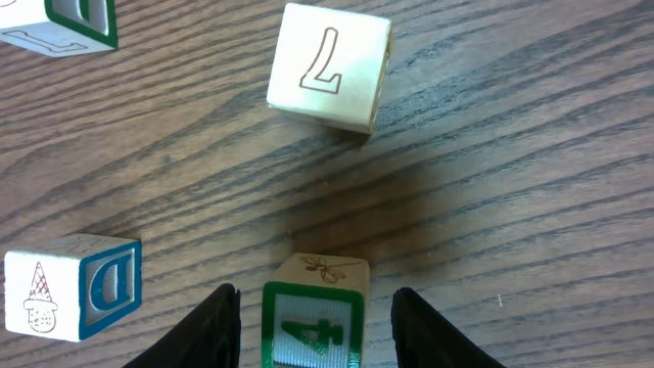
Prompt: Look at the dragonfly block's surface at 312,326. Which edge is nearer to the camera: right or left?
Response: Right.

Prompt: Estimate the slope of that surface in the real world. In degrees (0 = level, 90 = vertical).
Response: 2°.

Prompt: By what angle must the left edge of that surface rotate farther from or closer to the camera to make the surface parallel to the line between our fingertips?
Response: Turn it closer to the camera by 9°.

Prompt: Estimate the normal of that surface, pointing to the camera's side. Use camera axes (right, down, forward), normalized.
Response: [-0.15, 0.05, -0.99]

